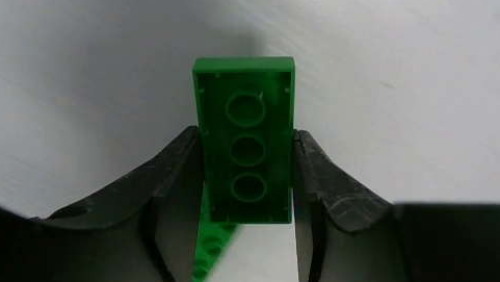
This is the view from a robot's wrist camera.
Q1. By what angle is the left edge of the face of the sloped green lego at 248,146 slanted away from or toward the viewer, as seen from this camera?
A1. 1 deg toward.

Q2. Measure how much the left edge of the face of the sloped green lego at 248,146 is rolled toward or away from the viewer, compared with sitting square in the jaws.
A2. 3 deg toward.

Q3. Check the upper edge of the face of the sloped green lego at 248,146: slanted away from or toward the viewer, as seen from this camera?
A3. Toward.

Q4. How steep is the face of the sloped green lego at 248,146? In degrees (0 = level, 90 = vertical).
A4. 4 deg.

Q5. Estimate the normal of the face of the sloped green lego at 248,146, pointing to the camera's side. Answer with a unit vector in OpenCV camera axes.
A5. x=0.01, y=0.54, z=-0.84

